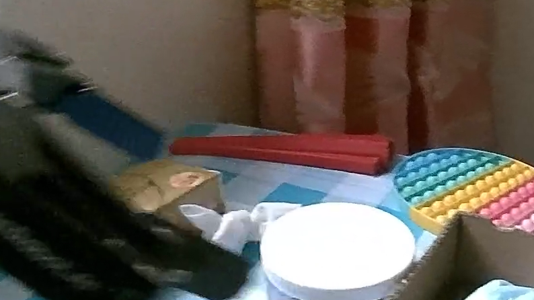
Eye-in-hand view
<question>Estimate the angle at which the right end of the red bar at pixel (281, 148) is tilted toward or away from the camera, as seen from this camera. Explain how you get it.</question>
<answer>Ends: right (393, 158); left (169, 145)
Axis, left to right (right, down, forward): [0.92, 0.06, -0.38]
Result: toward the camera by 22°</answer>
